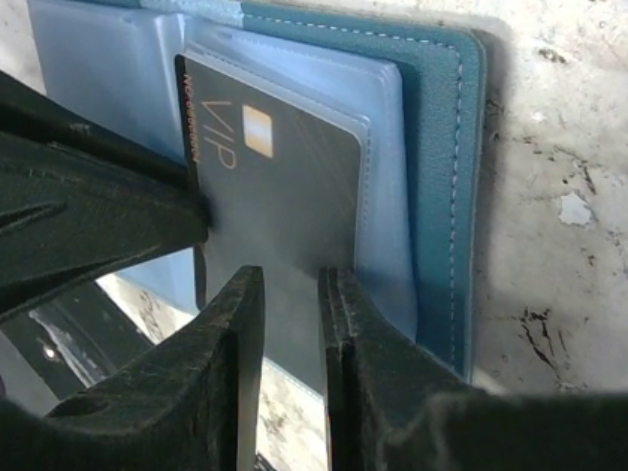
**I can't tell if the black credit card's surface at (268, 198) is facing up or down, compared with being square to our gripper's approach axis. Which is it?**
up

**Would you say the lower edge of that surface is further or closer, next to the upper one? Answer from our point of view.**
further

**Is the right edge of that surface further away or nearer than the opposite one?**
nearer

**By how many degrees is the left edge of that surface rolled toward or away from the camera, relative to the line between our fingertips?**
39 deg away

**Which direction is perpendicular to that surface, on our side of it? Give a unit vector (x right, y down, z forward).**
[-0.63, 0.43, -0.65]

